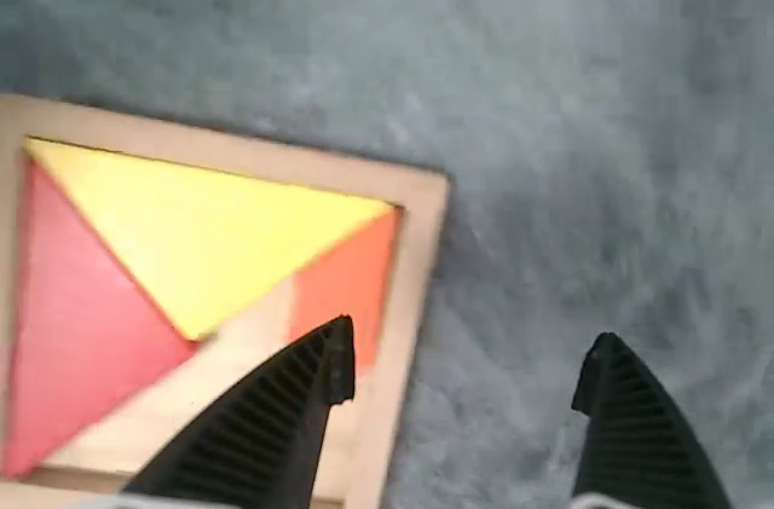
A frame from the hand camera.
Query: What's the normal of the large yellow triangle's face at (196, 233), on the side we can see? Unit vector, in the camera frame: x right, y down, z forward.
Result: x=0.03, y=0.24, z=-0.97
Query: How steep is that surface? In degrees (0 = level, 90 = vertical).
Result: 1°
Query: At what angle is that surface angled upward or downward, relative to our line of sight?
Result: 12° down
